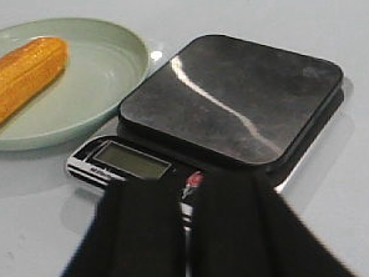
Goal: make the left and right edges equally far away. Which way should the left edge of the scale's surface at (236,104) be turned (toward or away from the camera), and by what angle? Turn it toward the camera by 3°.
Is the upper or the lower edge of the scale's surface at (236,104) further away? The upper edge.
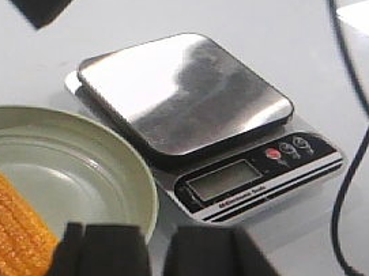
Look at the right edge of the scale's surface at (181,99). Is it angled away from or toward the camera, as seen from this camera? Away from the camera.
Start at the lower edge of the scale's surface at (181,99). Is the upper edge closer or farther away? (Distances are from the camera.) Farther away.
